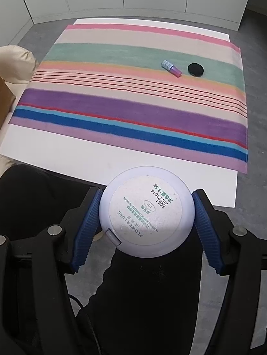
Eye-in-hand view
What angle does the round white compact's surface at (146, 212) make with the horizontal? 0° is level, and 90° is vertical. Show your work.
Normal (right, down, forward): (-0.10, -0.26, -0.96)
Up: (-0.07, -0.24, -0.97)
Result: 2 degrees
